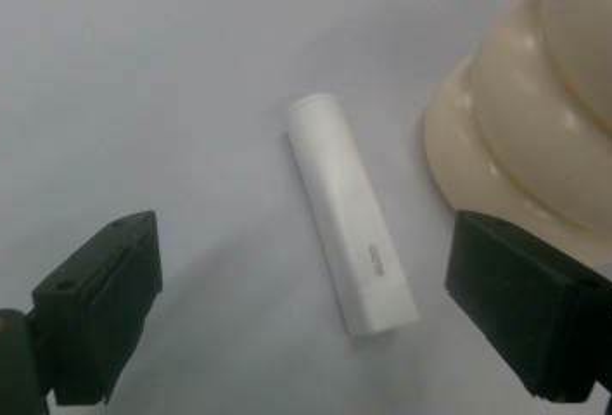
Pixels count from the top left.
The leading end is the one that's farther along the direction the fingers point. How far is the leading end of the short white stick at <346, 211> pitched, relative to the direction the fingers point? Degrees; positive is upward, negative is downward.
53

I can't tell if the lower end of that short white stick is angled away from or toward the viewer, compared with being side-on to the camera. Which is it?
Toward

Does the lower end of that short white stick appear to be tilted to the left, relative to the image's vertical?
No

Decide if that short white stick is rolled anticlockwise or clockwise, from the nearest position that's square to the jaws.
Anticlockwise

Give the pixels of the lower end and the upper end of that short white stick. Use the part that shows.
<388, 330> and <304, 98>

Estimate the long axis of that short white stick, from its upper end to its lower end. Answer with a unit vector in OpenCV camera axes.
(0.29, 0.91, -0.30)

